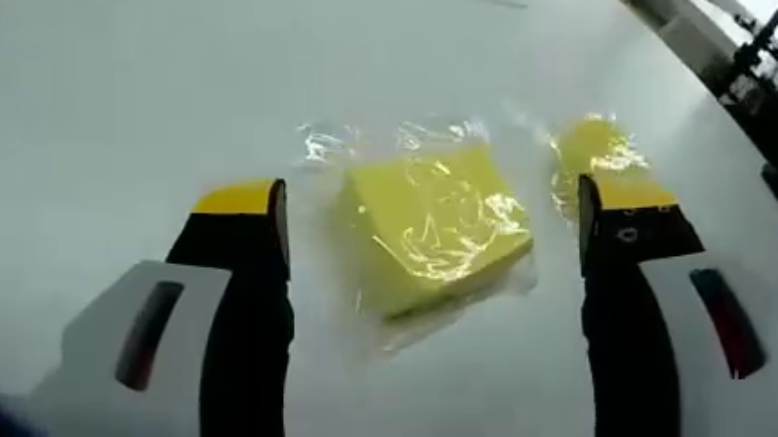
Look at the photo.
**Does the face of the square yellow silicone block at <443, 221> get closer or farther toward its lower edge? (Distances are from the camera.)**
closer

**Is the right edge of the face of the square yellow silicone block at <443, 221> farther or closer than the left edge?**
farther

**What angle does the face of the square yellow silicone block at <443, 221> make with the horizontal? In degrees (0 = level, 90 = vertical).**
1 degree

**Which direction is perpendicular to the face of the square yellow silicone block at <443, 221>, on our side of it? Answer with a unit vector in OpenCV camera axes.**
(0.33, -0.43, -0.84)

